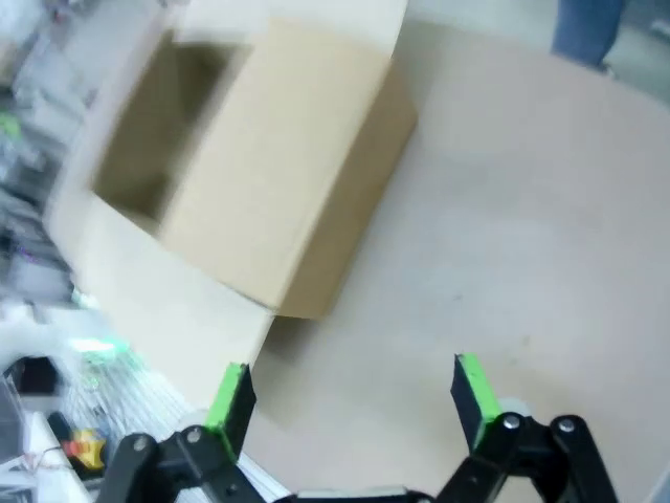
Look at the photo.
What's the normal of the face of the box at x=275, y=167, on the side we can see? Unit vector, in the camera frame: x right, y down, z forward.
[-0.14, -0.02, -0.99]
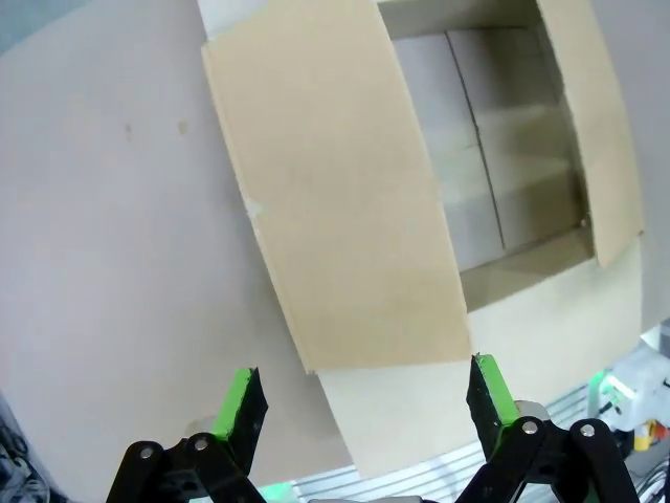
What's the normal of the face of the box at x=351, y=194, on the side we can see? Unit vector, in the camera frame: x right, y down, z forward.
[-0.41, 0.29, -0.86]
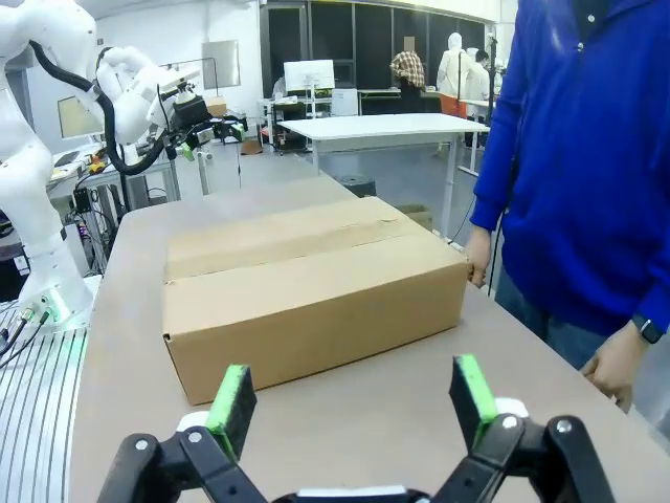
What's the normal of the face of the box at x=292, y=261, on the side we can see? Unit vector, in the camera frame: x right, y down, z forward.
[-0.04, -0.88, -0.47]
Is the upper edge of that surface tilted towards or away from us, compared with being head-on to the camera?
away
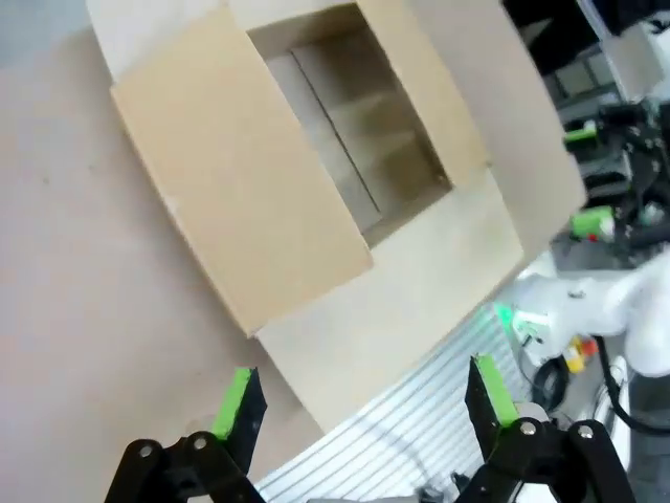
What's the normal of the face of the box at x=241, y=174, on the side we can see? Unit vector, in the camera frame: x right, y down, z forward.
[-0.05, 0.23, -0.97]
